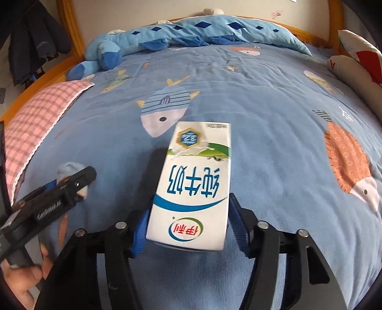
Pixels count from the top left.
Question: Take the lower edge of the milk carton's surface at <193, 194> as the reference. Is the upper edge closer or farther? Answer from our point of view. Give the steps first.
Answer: Normal (right, down, forward): x=-0.10, y=-0.62, z=-0.78
Result: farther

